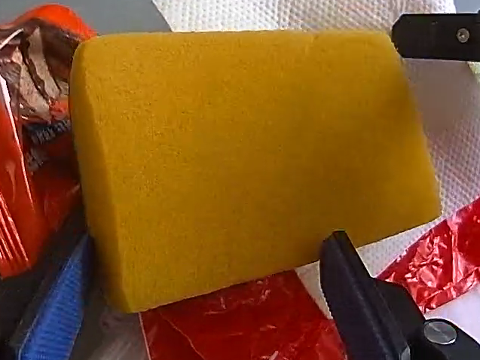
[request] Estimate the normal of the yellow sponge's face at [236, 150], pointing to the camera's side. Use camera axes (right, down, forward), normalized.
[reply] (0.42, -0.13, -0.90)
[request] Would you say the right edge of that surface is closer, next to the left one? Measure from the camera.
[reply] No.
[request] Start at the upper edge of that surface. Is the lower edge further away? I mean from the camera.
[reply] No.
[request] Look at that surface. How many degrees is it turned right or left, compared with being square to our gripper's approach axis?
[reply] Right by 23 degrees.
